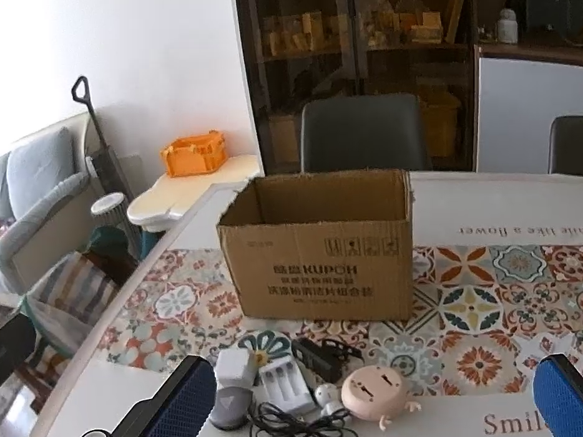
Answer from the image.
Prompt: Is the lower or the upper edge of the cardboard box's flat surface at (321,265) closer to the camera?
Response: Upper.

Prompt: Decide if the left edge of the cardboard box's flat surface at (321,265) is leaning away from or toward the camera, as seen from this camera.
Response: Away.

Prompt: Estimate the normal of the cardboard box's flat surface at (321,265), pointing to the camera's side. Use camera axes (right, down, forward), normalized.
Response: (-0.26, 0.52, -0.82)

